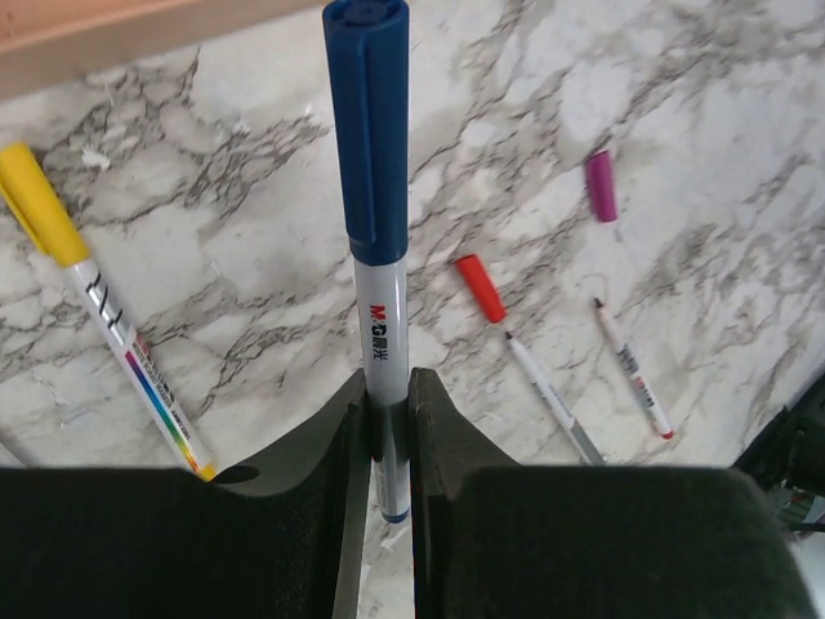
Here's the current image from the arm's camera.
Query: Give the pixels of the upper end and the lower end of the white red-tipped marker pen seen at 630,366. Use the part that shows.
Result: 595,298 and 668,439
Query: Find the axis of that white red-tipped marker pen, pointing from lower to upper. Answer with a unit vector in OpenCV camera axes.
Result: (-0.54, -0.75, -0.39)
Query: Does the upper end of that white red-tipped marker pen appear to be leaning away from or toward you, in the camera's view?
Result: toward me
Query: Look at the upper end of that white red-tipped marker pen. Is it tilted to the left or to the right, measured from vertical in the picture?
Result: to the left
